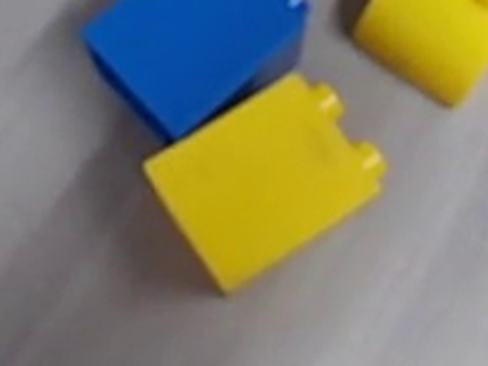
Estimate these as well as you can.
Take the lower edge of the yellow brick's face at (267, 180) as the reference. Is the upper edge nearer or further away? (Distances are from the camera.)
Further away
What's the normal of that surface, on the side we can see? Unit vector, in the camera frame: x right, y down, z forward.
x=0.02, y=-0.15, z=-0.99
